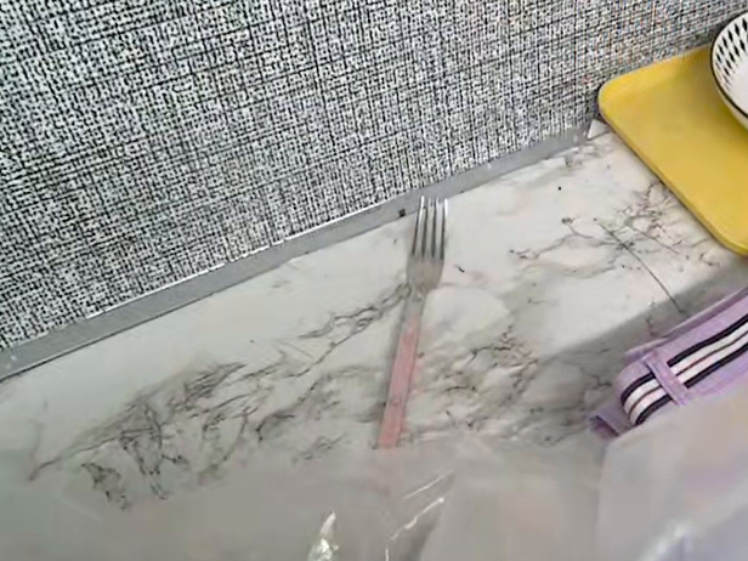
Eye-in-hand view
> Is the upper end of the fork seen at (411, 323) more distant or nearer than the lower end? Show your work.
Ends: upper (437, 198); lower (386, 449)
Axis, lower to upper (right, down, forward): (0.20, -0.73, 0.65)
Result: More distant.
